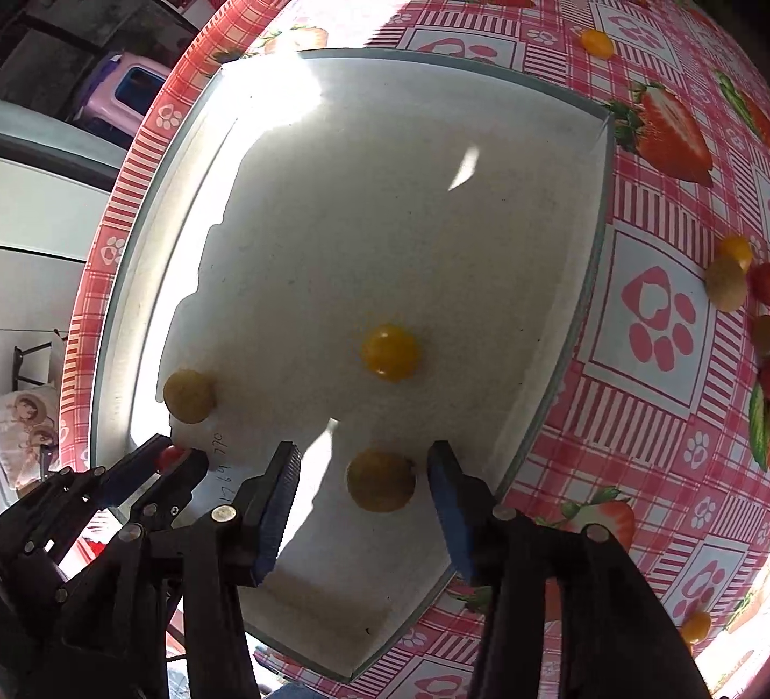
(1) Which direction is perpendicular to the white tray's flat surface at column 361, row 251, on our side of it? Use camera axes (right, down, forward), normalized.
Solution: [-0.22, -0.02, -0.97]
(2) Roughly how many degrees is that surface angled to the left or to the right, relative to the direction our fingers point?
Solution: Left by 17 deg
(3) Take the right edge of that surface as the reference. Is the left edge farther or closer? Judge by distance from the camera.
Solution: Farther
